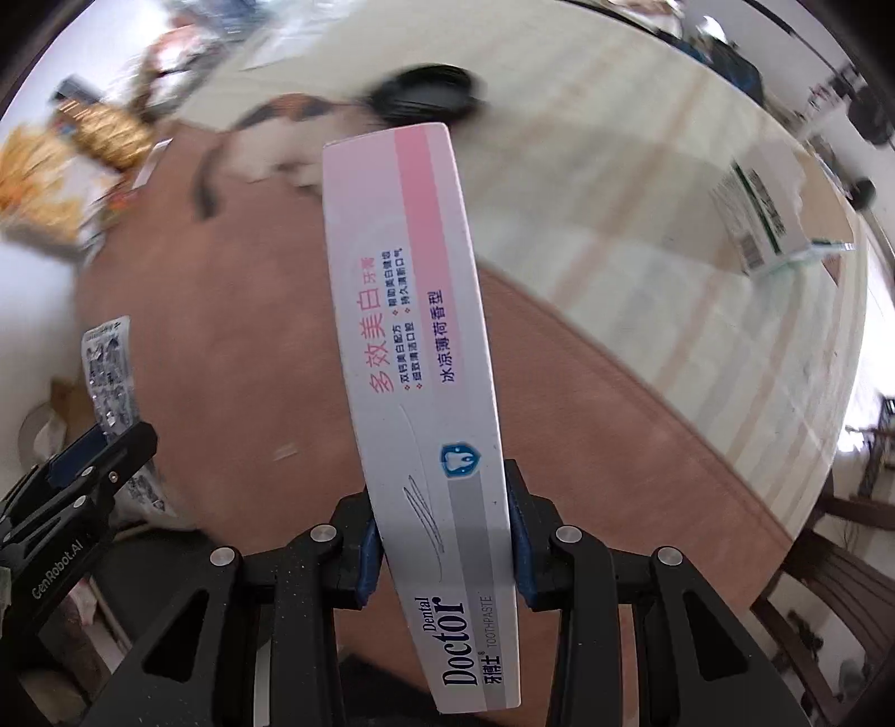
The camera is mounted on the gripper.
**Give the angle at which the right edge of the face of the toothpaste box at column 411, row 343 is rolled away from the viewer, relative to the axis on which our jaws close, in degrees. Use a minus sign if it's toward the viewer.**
-1

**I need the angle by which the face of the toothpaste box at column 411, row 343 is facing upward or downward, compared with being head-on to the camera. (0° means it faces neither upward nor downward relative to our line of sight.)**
Downward by 3 degrees.

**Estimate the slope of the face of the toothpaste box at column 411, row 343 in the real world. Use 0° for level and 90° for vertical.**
14 degrees.

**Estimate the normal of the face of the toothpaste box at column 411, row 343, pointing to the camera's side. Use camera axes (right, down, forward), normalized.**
x=0.00, y=0.11, z=-0.99

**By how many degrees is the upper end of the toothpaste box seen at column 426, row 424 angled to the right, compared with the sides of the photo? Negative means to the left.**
-10

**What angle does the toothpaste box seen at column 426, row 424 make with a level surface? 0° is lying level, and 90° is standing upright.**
11 degrees.

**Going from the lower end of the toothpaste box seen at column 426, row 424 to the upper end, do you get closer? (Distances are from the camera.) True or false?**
True.

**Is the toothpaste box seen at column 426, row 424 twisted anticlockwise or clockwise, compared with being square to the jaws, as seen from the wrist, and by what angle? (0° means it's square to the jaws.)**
Anticlockwise by 9 degrees.

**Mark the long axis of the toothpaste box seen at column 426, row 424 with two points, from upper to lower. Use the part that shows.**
column 381, row 129 and column 484, row 712

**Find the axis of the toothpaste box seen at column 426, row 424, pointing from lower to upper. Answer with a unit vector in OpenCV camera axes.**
x=-0.16, y=-0.98, z=-0.08

